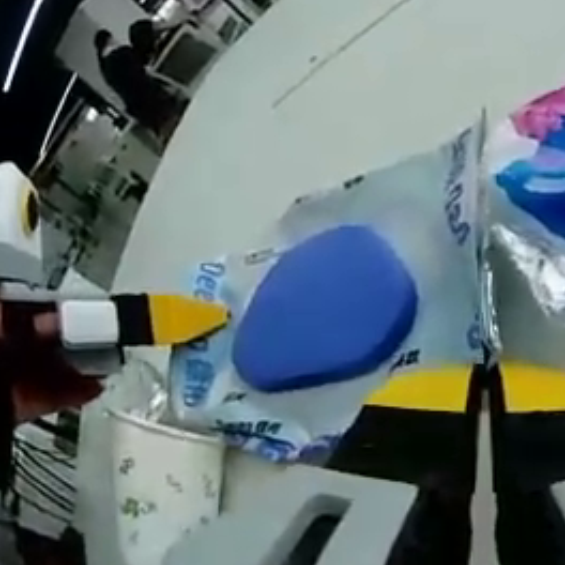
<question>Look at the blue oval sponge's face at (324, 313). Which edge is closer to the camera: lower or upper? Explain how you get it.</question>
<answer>Normal (right, down, forward): x=-0.78, y=-0.37, z=-0.51
Result: The lower edge</answer>
